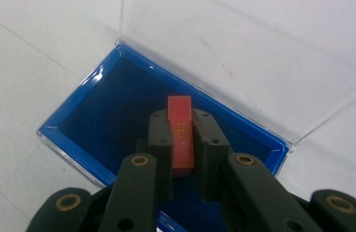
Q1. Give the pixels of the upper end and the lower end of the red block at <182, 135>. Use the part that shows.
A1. <179, 95> and <185, 177>

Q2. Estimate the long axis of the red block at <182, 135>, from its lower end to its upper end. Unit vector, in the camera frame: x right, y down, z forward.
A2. (-0.06, -0.91, 0.42)

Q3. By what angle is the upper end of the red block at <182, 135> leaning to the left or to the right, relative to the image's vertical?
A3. Left by 4 deg

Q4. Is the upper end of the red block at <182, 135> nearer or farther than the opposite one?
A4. Farther

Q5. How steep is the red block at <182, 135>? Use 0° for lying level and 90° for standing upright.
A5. 5 deg

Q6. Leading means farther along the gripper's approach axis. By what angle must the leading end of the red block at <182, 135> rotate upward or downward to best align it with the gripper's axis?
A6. Turn it down by 47 deg

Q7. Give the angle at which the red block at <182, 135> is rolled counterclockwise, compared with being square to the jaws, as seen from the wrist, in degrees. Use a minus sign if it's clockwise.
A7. 2

